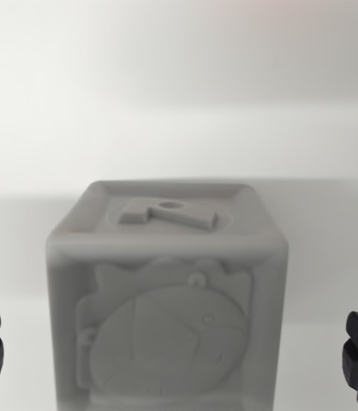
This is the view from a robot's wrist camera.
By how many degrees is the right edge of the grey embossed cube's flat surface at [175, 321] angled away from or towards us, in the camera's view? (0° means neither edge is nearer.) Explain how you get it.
Normal (right, down, forward): x=0.02, y=0.26, z=-0.97
Result: 1 deg away
